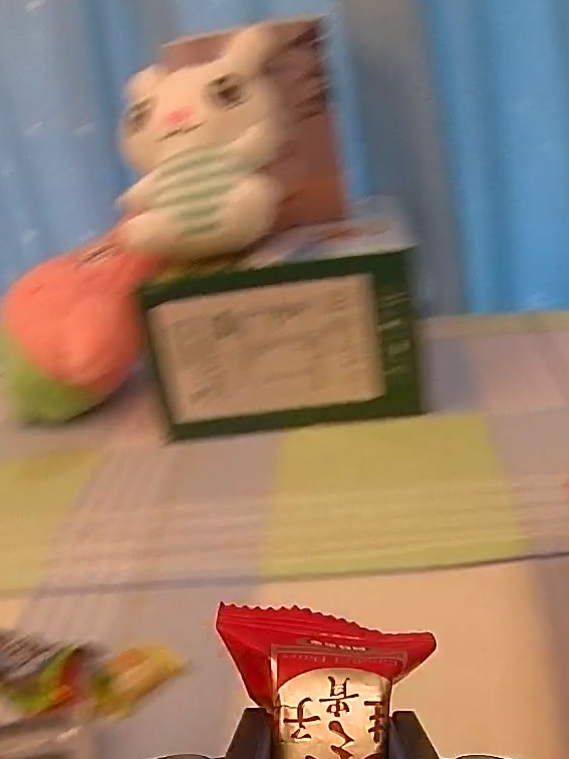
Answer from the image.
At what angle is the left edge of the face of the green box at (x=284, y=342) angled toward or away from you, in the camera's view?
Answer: away from me by 7°
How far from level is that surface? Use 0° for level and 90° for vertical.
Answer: 86°
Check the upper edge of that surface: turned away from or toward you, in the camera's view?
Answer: toward me
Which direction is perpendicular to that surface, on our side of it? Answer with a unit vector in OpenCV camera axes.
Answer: (-0.11, 0.34, -0.94)
